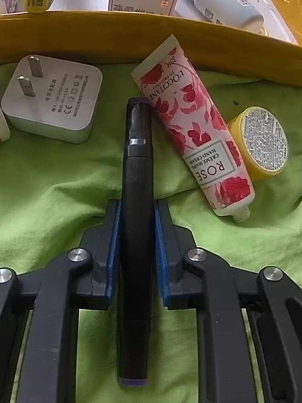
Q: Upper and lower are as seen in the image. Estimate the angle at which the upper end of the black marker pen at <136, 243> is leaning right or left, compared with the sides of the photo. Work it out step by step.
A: Ends: upper <140, 97>; lower <132, 386>
Result: 2° right
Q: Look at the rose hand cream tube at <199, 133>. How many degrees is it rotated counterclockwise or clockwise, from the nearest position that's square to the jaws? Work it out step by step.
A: Ends: upper <148, 48>; lower <244, 222>
Axis, lower to upper (right, down, forward): (-0.45, -0.89, -0.04)
Fingers: (-0.06, -0.48, 0.87)
Result: 30° counterclockwise
